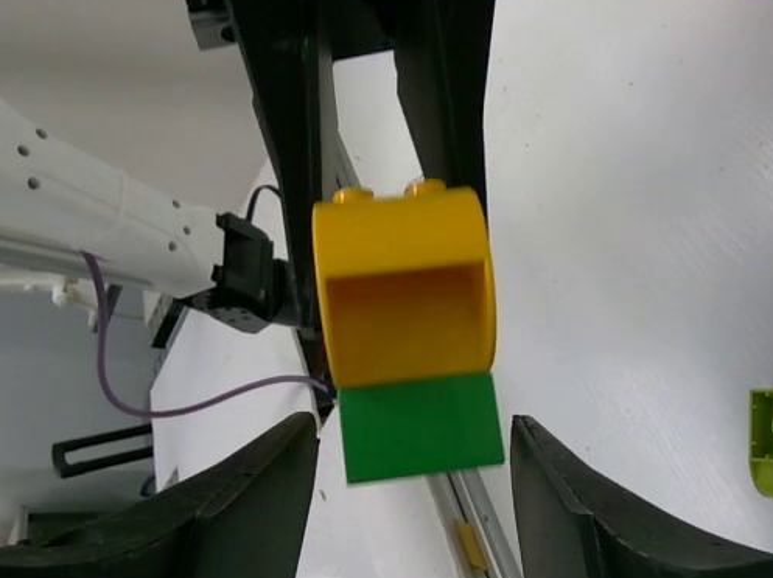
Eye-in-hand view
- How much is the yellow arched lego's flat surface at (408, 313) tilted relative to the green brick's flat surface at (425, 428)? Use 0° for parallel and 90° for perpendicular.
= 17°
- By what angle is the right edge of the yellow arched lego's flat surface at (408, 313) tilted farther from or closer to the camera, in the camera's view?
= Farther from the camera by 4°
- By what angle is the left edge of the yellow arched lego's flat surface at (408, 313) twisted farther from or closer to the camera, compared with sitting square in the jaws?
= Closer to the camera by 7°
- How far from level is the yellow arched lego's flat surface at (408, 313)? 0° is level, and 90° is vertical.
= 63°
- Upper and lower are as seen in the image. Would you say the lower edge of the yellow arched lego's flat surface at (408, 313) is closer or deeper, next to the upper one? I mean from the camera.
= Deeper
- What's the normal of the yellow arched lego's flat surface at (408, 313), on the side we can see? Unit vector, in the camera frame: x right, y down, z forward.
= [0.04, 0.20, -0.98]
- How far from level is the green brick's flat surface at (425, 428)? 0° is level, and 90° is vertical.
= 54°
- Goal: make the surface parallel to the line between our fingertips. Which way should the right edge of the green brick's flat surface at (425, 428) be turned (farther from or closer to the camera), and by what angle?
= Turn it closer to the camera by 2°
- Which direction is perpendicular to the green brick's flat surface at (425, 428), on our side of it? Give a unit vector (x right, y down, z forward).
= [-0.04, -0.08, -1.00]
